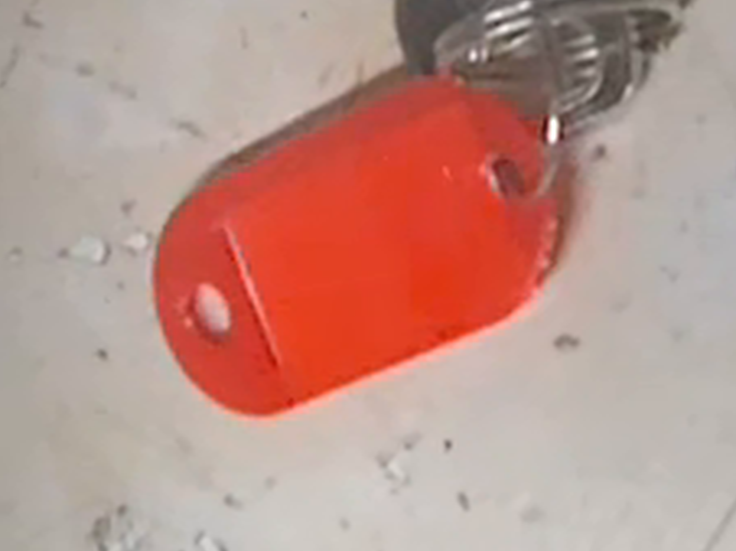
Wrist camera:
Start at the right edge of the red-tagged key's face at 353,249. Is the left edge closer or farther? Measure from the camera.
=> Farther
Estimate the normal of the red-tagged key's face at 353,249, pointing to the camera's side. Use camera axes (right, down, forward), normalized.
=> [-0.56, 0.23, -0.80]
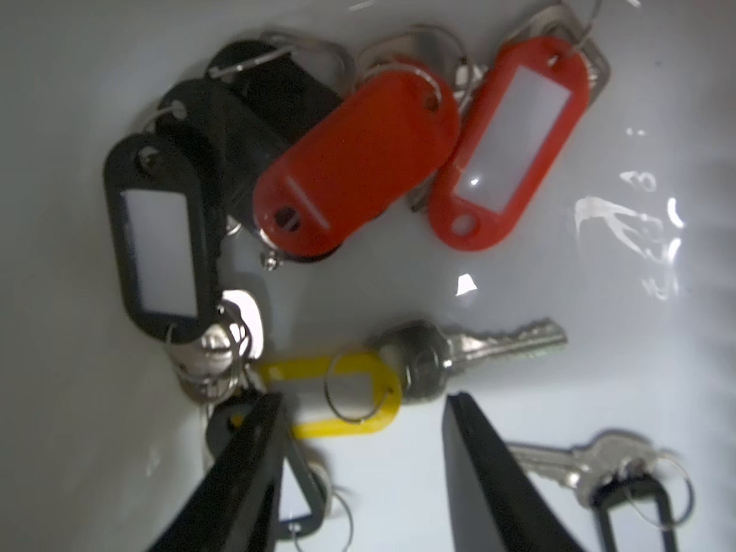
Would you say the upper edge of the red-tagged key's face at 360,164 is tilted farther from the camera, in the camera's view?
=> No
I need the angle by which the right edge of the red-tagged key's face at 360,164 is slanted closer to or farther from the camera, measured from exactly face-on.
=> 2° farther
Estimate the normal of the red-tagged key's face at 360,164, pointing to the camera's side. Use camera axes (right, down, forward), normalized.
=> [0.05, 0.43, -0.90]
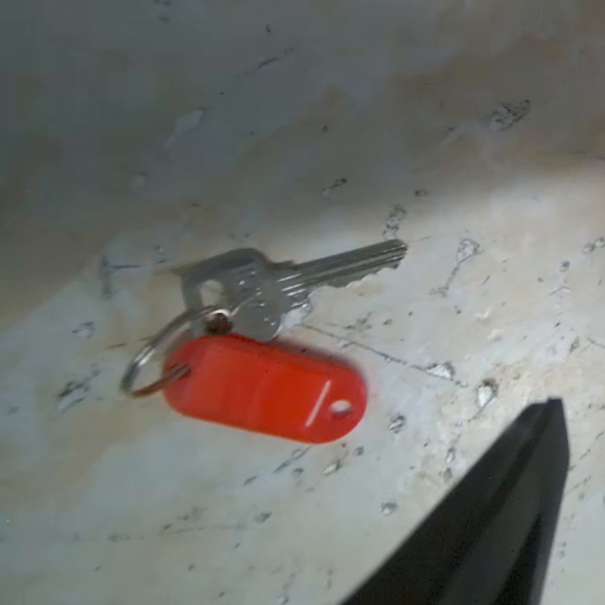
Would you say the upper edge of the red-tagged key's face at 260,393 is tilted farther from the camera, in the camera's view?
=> No
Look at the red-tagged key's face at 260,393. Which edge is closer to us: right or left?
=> Right
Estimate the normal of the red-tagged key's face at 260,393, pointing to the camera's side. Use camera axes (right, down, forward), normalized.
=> [-0.28, 0.32, -0.90]
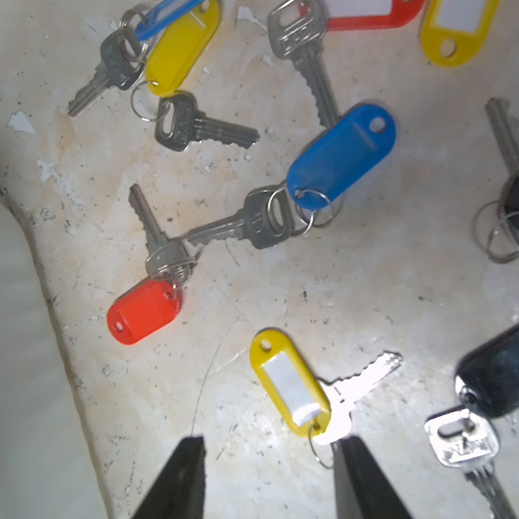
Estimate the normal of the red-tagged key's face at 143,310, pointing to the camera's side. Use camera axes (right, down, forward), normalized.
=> [-0.34, 0.20, -0.92]
